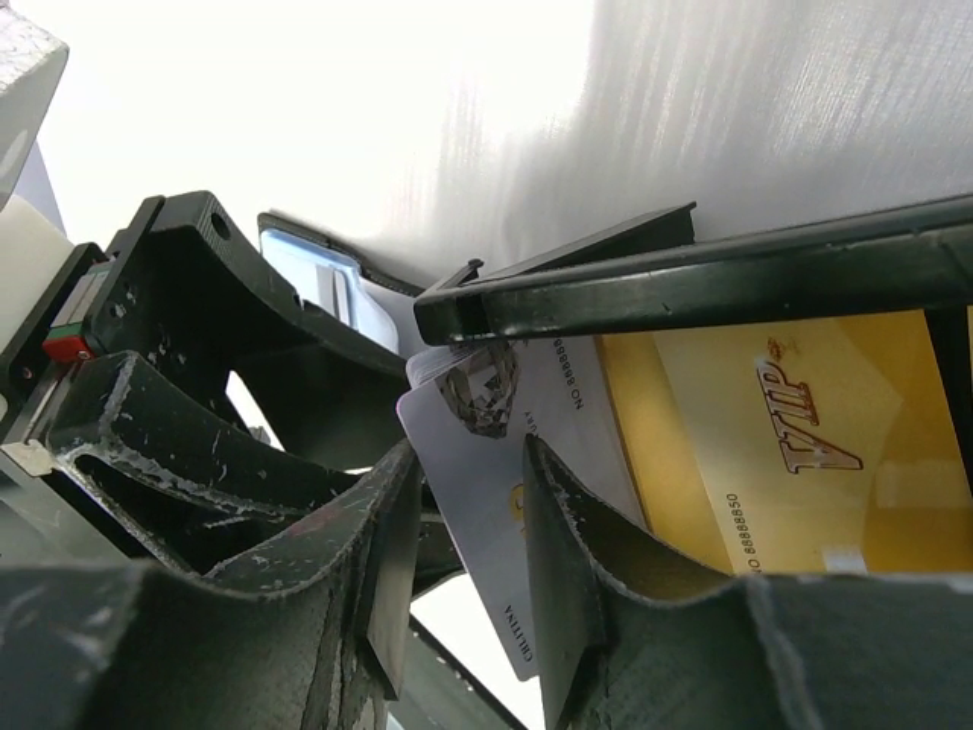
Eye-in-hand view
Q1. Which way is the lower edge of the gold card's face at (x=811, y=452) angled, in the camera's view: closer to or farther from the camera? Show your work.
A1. Normal (right, down, forward): [-0.59, 0.40, -0.70]
Result: Farther.

